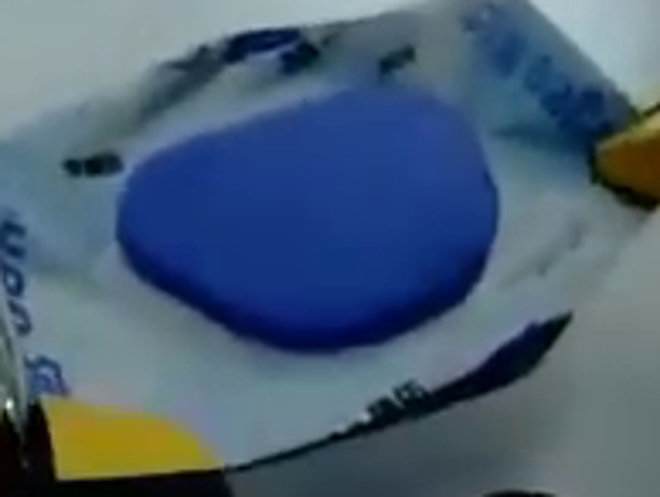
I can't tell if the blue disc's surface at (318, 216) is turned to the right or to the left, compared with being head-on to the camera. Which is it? right
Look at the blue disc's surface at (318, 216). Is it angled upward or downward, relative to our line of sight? up
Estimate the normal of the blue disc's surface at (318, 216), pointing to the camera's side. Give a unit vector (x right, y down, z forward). (0.26, -0.60, -0.76)
